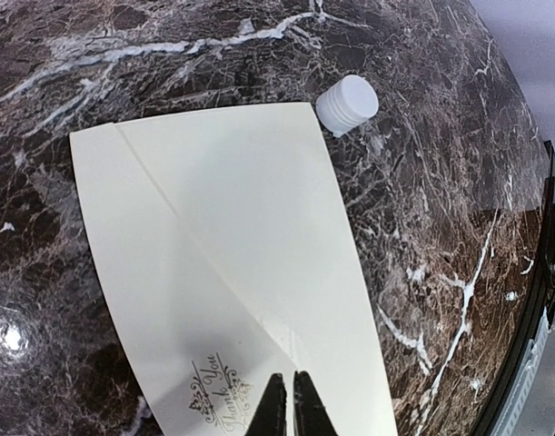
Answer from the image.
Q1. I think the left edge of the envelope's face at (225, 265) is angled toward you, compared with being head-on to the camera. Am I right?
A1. yes

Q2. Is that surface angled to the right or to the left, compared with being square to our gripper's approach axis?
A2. to the right

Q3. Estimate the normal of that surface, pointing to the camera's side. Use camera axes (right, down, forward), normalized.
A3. x=0.46, y=-0.14, z=-0.88

